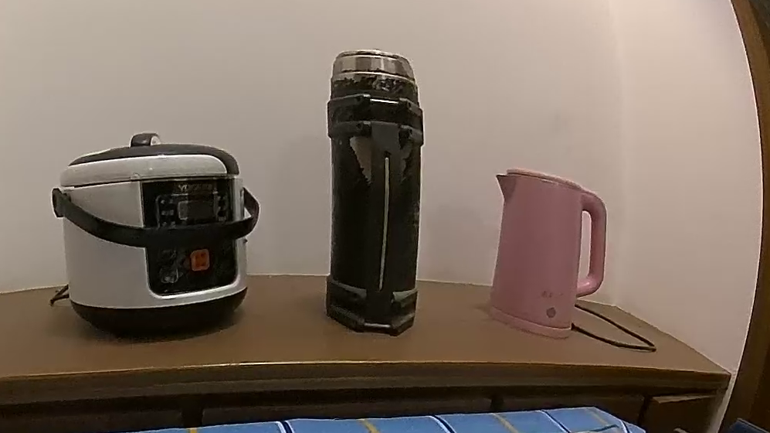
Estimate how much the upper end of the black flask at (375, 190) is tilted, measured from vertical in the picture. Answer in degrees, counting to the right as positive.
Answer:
-1
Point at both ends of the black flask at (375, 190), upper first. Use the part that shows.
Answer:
(366, 50) and (372, 331)
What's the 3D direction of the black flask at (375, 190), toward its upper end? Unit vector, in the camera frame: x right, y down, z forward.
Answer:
[0.04, -1.00, -0.02]
